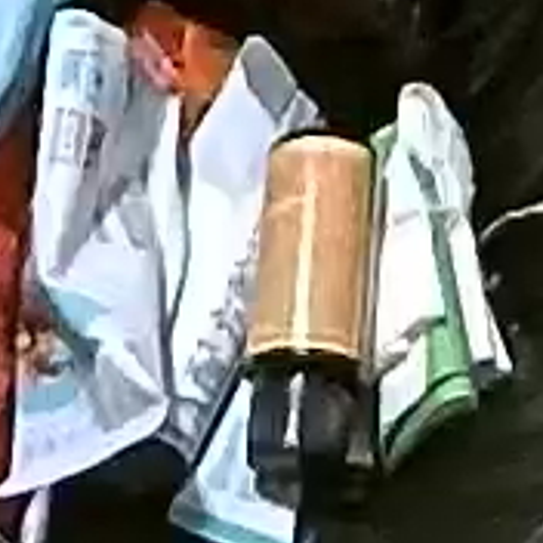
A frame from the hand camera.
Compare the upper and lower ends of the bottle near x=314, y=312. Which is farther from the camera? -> The upper end
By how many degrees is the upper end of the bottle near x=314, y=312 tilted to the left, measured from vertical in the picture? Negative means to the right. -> -2
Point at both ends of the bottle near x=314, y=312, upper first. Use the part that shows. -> x=319, y=121 and x=308, y=502
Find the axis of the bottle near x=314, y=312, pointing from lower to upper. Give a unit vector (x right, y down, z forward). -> [0.03, -0.93, 0.36]
